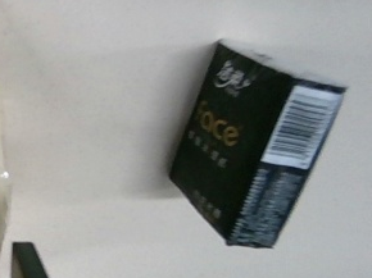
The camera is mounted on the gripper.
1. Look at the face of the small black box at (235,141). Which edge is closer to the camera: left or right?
Right.
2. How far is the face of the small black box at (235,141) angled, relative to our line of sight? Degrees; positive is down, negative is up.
-9
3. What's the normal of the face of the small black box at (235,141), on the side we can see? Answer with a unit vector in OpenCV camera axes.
x=-0.81, y=-0.11, z=-0.58
